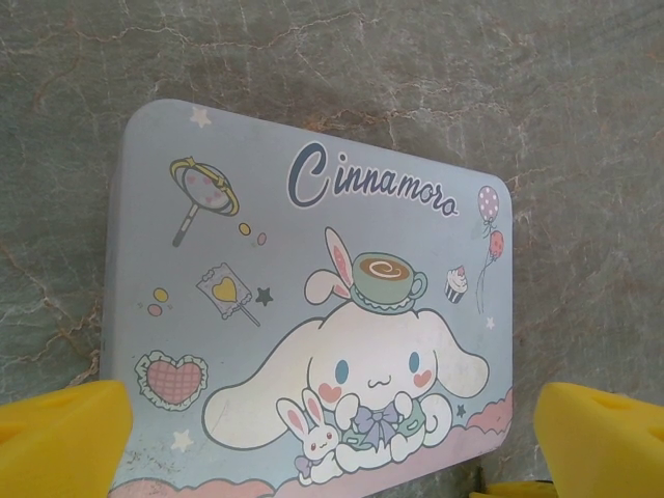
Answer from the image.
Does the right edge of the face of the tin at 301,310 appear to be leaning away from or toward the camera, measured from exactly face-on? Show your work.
Normal (right, down, forward): (0.55, -0.04, -0.83)
Result: away from the camera

